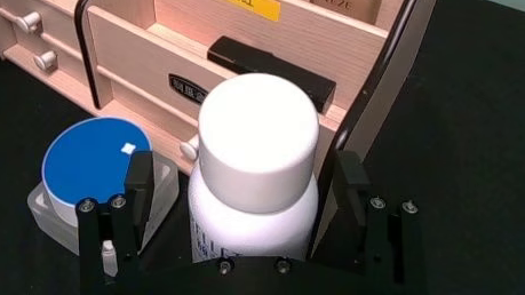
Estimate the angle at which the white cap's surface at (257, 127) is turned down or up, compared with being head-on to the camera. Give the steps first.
Normal (right, down, forward): [0.04, -0.50, -0.87]
Result: 32 degrees up
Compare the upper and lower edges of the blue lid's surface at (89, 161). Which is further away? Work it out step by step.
Normal (right, down, forward): [0.05, -0.60, -0.80]
Result: Upper
